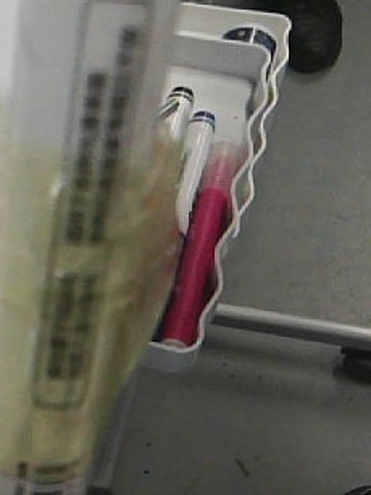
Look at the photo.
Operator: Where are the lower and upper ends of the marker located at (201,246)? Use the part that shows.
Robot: (175,346) and (229,142)
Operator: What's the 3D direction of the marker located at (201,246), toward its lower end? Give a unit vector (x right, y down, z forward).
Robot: x=-0.21, y=0.79, z=-0.57
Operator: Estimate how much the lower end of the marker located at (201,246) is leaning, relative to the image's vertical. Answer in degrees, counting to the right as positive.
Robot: -15
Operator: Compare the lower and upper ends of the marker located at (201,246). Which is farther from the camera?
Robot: The upper end
